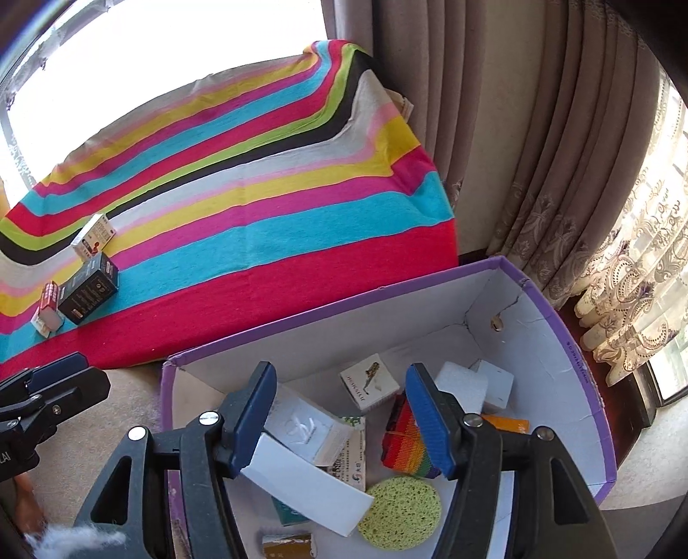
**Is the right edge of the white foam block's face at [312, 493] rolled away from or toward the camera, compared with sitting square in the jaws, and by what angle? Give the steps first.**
Normal (right, down, forward): (0.02, -0.65, -0.76)
Line between the fingertips: (1.00, 0.00, 0.02)
Result: 0°

